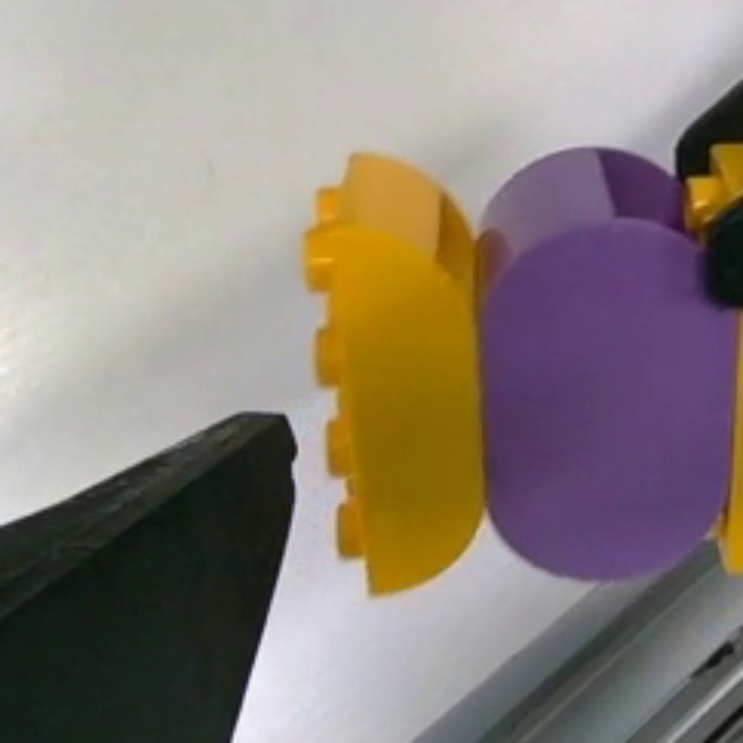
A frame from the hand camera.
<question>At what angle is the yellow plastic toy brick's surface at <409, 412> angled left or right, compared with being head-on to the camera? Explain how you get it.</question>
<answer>Normal (right, down, forward): (-0.07, 0.43, -0.90)
Result: left by 2°</answer>
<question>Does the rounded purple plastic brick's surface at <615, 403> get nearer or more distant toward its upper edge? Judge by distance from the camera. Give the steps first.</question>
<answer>Normal (right, down, forward): (-0.08, 0.45, -0.89)
Result: nearer</answer>
